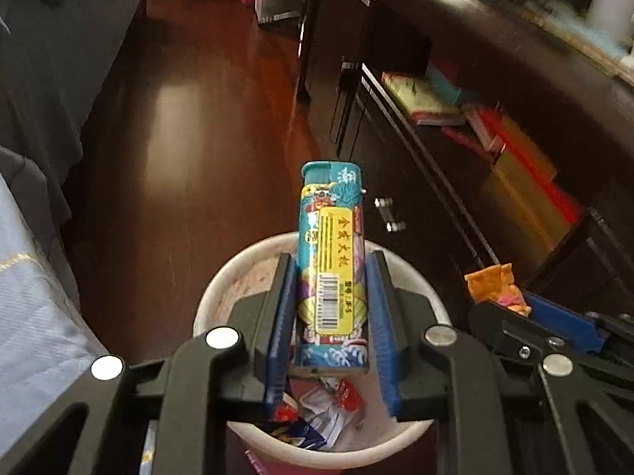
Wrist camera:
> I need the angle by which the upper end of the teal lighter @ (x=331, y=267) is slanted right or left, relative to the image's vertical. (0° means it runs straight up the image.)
0 degrees
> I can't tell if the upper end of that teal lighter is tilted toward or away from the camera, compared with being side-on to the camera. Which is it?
away
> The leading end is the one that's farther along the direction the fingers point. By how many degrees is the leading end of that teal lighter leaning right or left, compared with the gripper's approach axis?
0 degrees
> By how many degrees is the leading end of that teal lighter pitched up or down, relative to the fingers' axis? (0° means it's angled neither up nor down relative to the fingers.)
32 degrees up
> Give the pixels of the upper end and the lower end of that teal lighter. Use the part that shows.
(x=331, y=161) and (x=331, y=372)
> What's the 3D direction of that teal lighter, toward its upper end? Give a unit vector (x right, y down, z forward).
(0.02, -0.85, 0.53)
